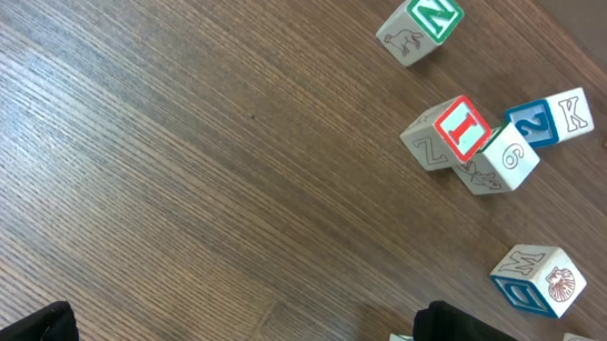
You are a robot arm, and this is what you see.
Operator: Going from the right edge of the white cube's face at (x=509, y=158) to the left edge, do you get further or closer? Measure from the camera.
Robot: Closer
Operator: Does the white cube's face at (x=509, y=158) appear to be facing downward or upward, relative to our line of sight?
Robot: Upward
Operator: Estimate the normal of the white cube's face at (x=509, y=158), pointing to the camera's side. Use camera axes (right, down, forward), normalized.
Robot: [0.33, -0.12, -0.94]
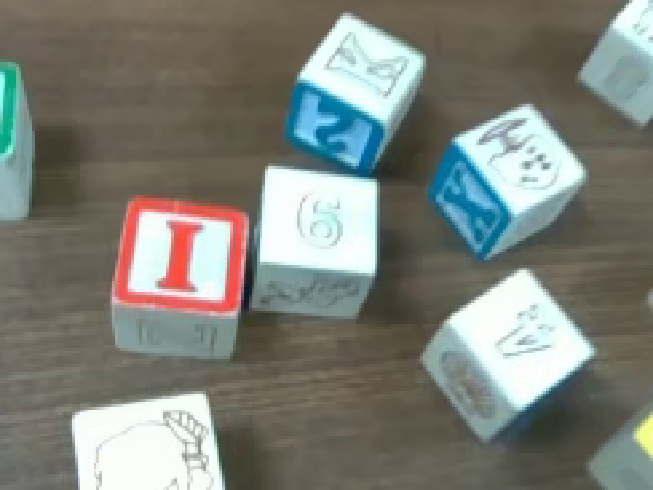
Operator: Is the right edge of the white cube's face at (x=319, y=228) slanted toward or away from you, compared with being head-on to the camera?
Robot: Away from me
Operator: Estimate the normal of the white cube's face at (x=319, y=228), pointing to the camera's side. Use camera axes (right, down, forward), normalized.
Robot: [0.17, -0.44, -0.88]
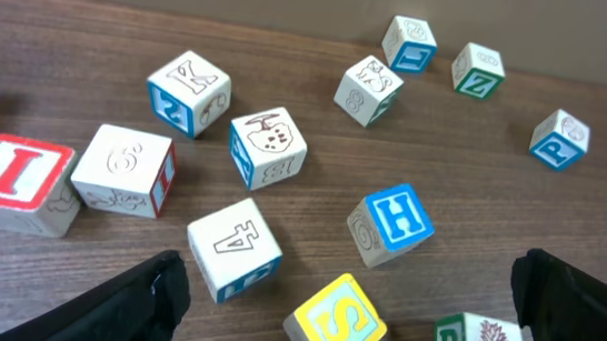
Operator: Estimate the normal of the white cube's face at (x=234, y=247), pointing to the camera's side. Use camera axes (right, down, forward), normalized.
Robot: [0.18, -0.47, -0.86]
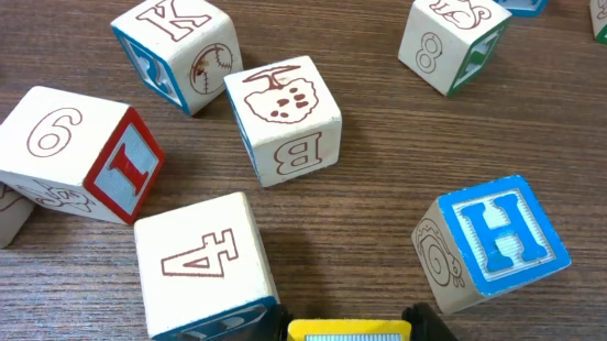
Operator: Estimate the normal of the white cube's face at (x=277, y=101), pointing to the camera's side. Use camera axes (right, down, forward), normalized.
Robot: [-0.03, -0.51, -0.86]
